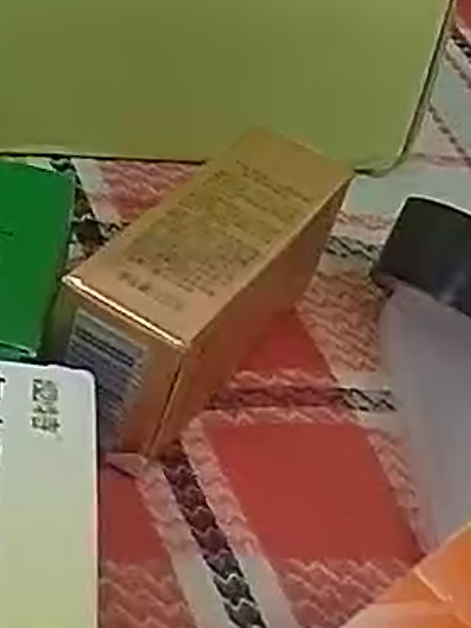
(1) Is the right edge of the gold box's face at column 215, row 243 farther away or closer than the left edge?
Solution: Farther away
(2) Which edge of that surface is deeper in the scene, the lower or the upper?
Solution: The upper edge
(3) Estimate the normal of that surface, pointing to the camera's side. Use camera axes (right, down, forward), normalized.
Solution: x=0.33, y=-0.73, z=-0.60
